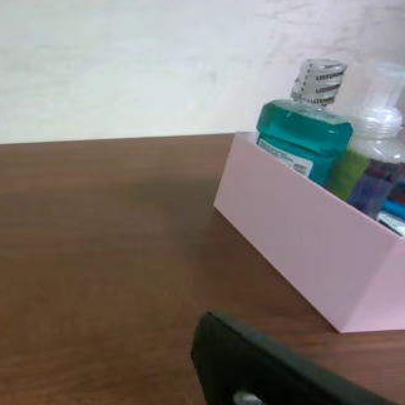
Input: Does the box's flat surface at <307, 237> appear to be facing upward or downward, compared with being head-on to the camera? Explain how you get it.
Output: Normal (right, down, forward): (-0.87, 0.09, -0.48)
Result: down
